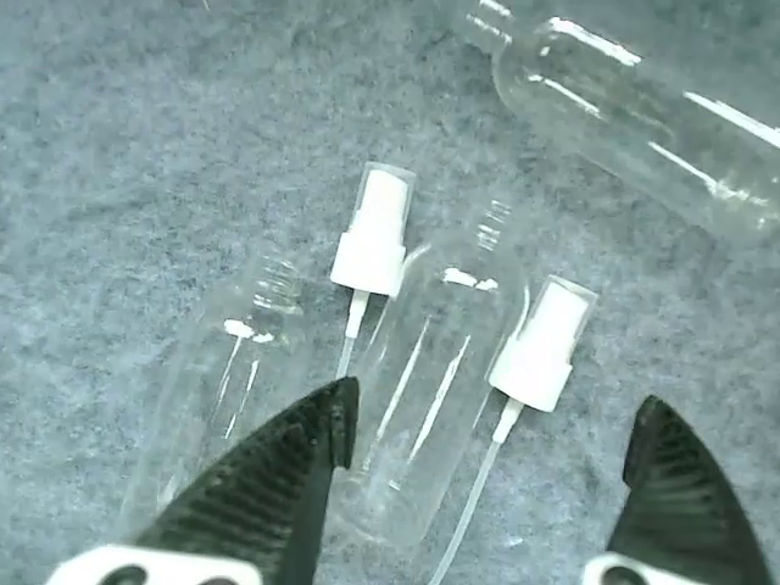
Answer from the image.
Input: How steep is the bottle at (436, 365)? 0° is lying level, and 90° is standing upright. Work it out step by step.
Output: Ends: lower (374, 542); upper (493, 200)
Axis, upper to lower (right, down, forward): (-0.32, 0.94, 0.08)
Up: (-0.13, 0.03, -0.99)
Result: 1°
